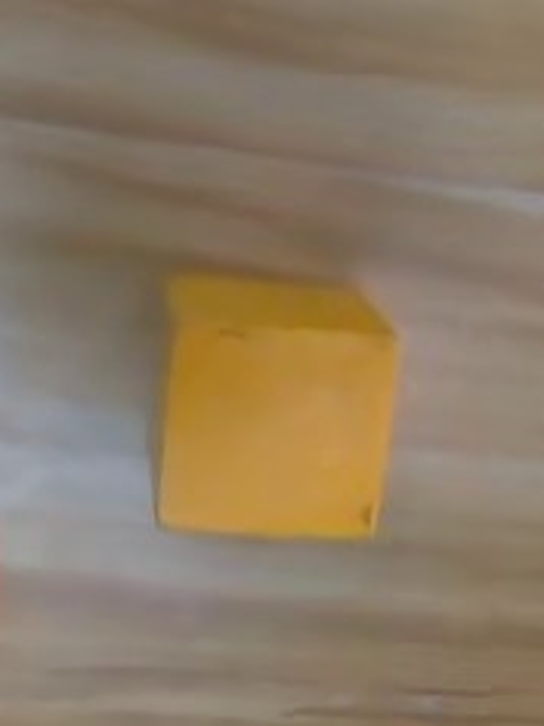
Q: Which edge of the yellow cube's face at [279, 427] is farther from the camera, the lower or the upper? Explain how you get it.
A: Normal (right, down, forward): (0.14, 0.25, -0.96)
Result: Lower
